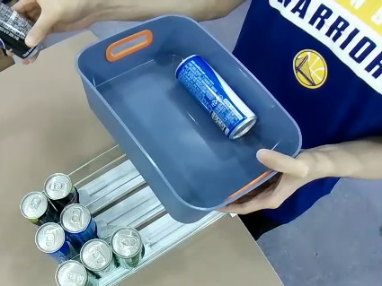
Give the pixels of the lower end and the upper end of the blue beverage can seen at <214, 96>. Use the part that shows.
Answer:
<246, 132> and <182, 61>
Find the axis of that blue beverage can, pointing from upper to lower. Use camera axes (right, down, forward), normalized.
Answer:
x=0.59, y=0.75, z=-0.29
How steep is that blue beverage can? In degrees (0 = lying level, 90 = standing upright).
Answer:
3 degrees
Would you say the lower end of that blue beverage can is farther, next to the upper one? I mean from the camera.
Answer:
No
